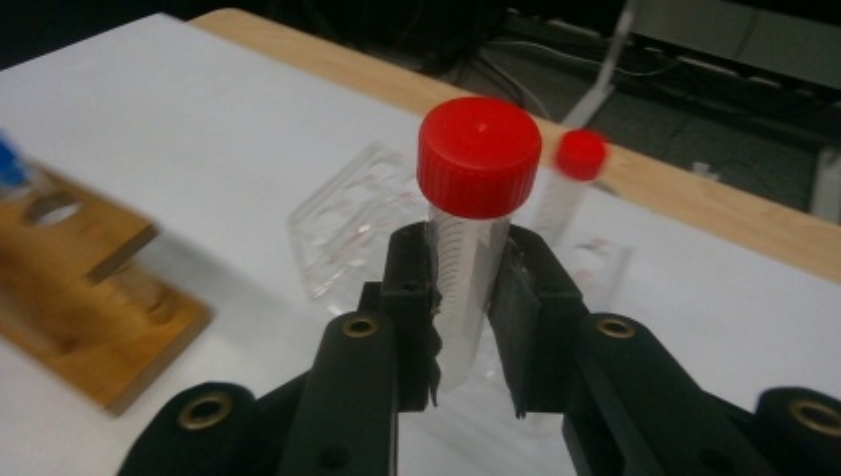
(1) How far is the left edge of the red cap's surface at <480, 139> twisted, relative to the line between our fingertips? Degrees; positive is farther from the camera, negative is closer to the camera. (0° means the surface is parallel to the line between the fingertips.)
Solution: 2
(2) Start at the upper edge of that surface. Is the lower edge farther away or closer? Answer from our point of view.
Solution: Closer
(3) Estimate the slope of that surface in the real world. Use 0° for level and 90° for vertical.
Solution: 6°
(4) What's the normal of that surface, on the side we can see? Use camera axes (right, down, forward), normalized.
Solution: x=-0.03, y=-0.60, z=-0.80
